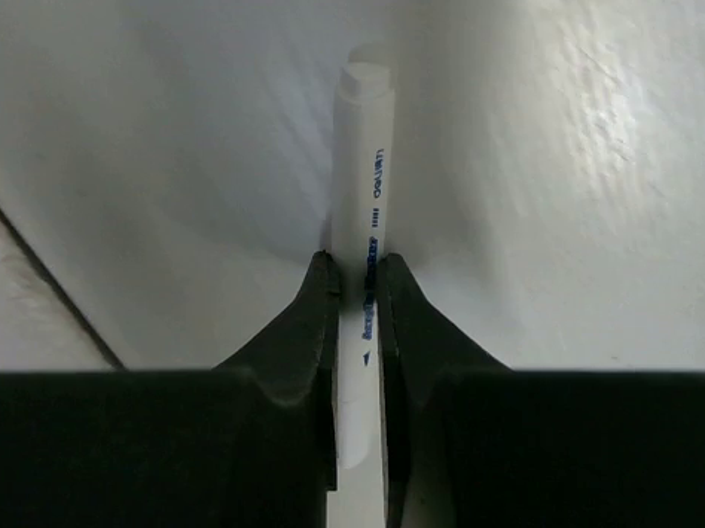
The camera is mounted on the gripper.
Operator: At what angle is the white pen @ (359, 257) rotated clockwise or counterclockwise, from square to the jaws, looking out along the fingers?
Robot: 2 degrees clockwise
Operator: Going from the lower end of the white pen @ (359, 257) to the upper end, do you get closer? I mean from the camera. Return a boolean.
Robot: True
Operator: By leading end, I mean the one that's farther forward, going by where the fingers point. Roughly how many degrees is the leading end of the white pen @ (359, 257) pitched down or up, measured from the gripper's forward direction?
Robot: 69 degrees up
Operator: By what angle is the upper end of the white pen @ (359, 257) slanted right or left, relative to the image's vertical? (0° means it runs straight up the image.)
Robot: 1 degree right
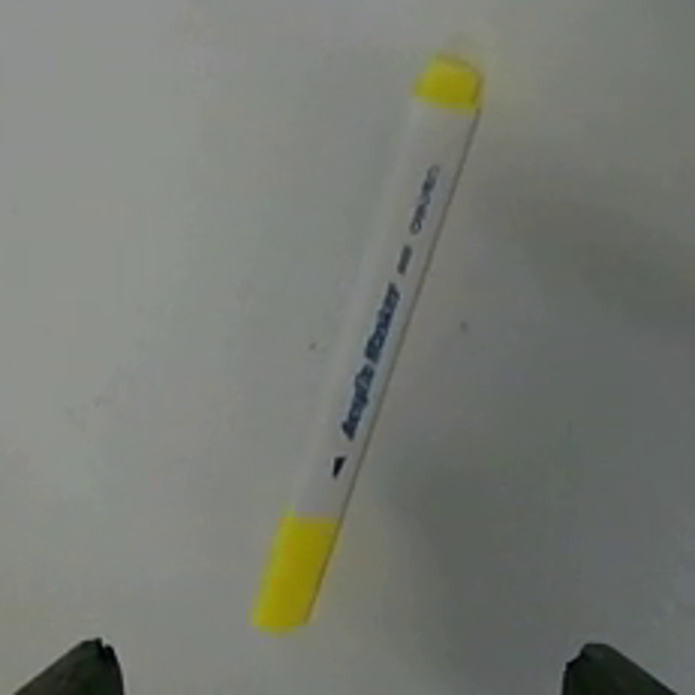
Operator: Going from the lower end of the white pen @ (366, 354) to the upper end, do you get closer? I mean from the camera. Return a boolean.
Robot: True
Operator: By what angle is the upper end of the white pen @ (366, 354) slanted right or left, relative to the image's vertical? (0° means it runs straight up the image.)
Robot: 18 degrees right
